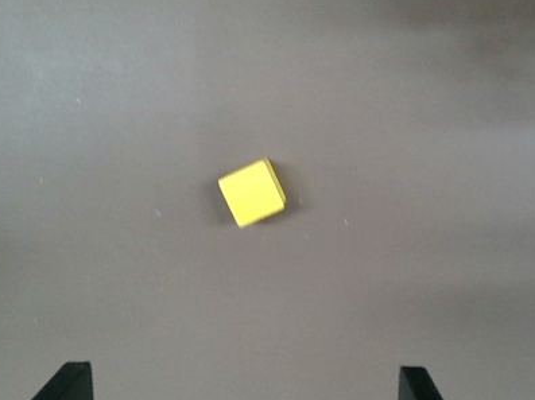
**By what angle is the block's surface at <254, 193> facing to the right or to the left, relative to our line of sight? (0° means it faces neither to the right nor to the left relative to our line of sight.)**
8 deg left.

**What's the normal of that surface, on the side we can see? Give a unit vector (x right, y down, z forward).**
(-0.11, 0.14, -0.98)

